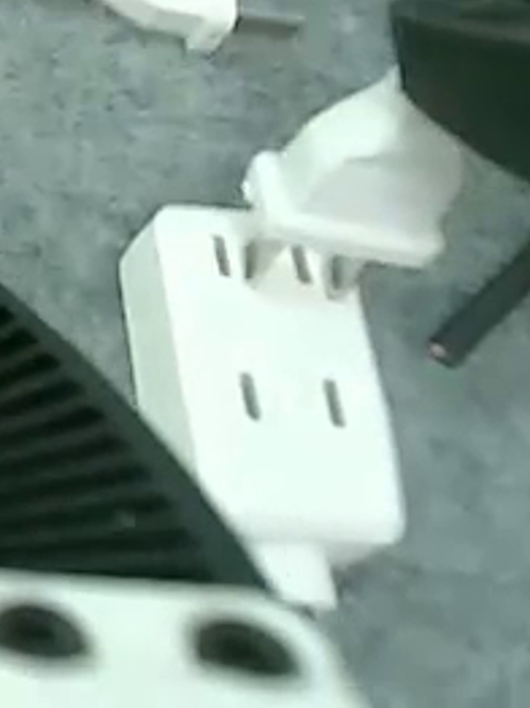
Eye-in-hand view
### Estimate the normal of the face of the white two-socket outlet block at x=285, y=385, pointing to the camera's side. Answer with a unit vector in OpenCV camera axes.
(0.39, -0.33, -0.86)

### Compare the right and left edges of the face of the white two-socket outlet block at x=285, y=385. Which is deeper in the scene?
the right edge

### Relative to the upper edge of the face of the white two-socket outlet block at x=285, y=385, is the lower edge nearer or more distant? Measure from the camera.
nearer

